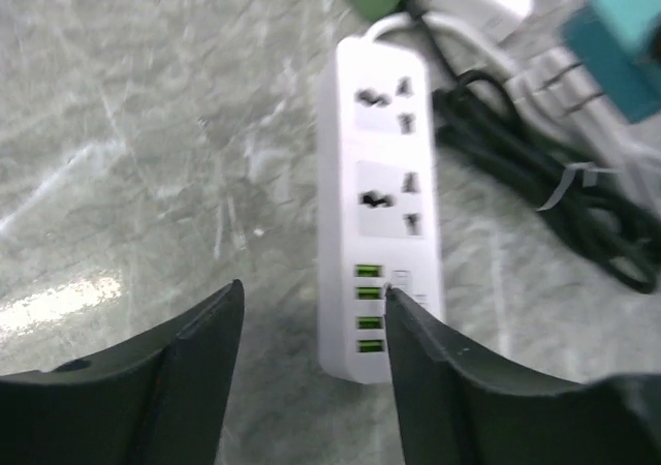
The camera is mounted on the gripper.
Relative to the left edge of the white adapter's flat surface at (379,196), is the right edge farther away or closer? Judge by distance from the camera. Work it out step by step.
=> Normal (right, down, forward): (0.36, -0.21, -0.91)
Result: Farther away
